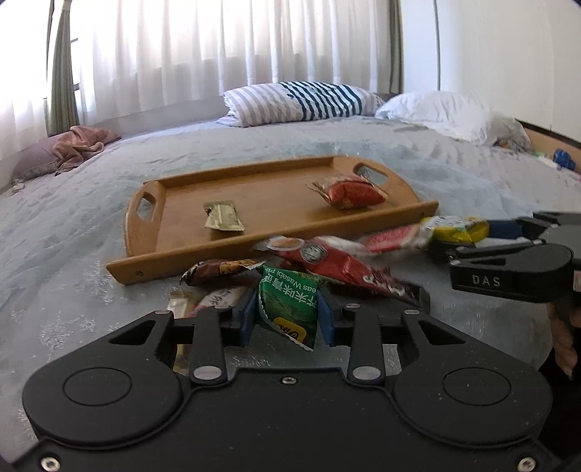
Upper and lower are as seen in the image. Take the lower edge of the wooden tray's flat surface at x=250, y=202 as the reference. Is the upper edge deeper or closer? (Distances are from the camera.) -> deeper
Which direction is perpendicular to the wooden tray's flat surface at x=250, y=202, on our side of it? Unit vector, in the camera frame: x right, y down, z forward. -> [-0.02, -0.85, -0.52]
